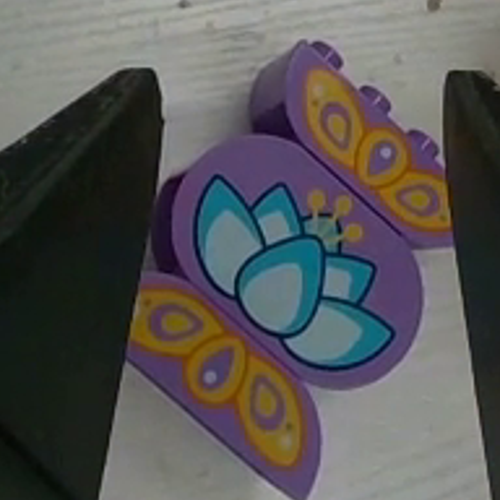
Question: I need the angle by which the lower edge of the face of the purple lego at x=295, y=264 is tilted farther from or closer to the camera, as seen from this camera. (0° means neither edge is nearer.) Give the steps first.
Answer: Normal (right, down, forward): x=0.25, y=-0.04, z=-0.97
Result: 2° closer to the camera

